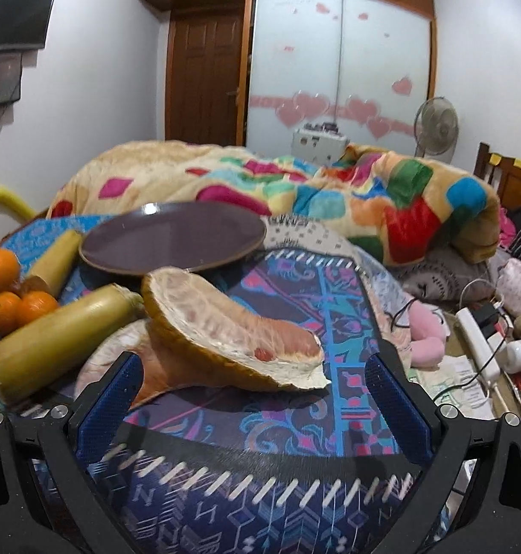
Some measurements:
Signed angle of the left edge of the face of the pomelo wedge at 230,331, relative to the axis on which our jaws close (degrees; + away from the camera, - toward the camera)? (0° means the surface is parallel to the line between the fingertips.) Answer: -21
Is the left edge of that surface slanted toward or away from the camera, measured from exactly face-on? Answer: toward the camera
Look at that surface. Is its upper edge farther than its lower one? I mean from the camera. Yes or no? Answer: yes
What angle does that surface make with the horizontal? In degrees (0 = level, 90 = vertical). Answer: 17 degrees
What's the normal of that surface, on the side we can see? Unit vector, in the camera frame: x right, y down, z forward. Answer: [0.38, -0.74, -0.56]
